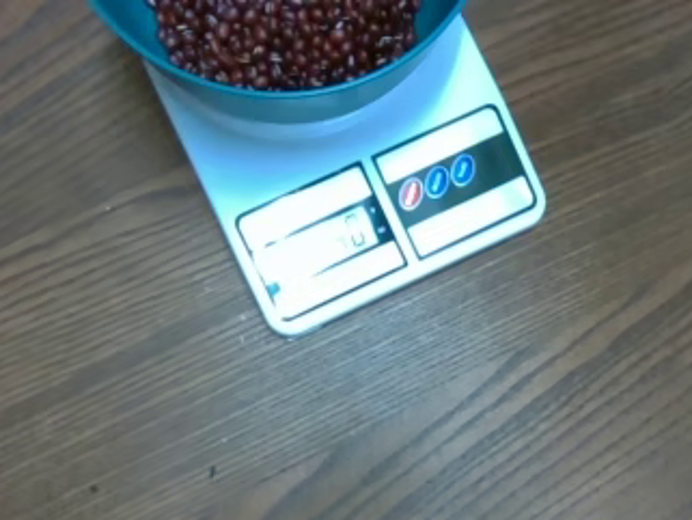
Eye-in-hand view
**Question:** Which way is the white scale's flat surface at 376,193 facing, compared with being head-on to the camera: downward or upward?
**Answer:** Up.

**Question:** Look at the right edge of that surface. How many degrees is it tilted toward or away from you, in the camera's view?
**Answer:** Away by 4 degrees.

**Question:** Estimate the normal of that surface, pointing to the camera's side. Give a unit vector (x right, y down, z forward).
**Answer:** x=0.03, y=-0.16, z=-0.99

